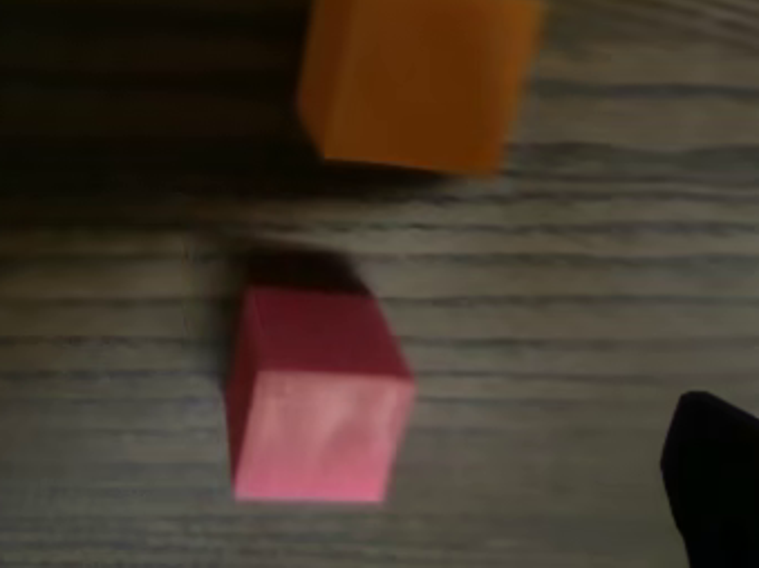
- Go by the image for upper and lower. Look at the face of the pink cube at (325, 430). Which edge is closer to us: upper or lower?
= Upper
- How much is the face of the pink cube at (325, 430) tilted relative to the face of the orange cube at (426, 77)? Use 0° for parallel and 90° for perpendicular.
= 2 degrees
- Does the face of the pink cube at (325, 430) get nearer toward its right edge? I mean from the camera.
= No
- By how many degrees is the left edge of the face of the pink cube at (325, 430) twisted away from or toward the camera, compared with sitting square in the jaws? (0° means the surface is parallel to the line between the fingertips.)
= 13 degrees toward
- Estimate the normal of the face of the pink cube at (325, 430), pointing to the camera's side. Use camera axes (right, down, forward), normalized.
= (0.25, 0.46, -0.85)
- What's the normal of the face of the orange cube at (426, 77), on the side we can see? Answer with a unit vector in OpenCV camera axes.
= (0.25, 0.49, -0.83)
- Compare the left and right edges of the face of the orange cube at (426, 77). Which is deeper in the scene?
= Right
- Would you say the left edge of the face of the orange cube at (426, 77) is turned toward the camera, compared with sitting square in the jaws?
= Yes
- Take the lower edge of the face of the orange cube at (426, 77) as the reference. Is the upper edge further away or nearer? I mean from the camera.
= Nearer
